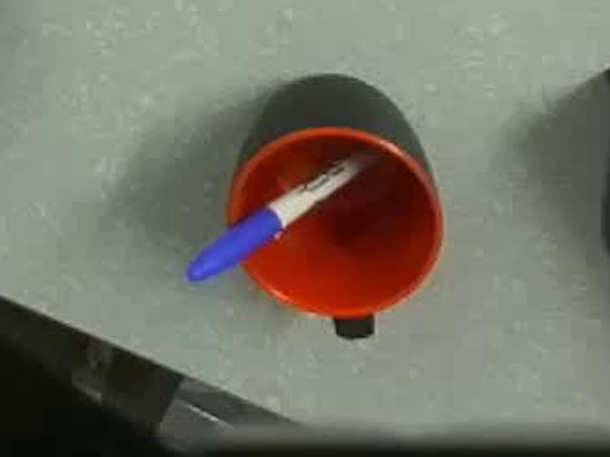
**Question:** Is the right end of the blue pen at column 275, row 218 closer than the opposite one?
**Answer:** No.

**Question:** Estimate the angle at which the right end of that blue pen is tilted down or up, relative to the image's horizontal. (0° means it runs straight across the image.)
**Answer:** 34 degrees up.

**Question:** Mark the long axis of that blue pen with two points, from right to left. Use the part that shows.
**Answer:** column 364, row 157 and column 188, row 277

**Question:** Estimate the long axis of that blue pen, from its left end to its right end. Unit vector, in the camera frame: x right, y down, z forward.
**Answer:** x=0.72, y=-0.51, z=0.47

